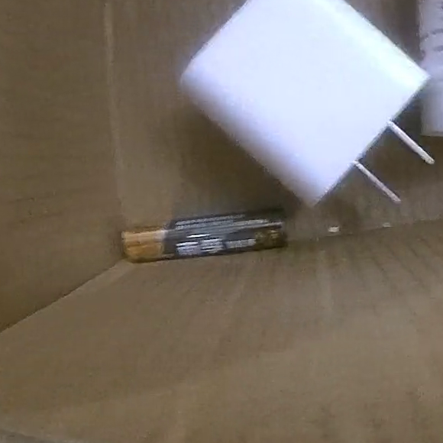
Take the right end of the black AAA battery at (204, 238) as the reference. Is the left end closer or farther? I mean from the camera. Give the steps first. Ends: left (122, 248); right (286, 226)
Axis, right to left (right, down, forward): [-0.97, 0.14, 0.20]
Result: farther
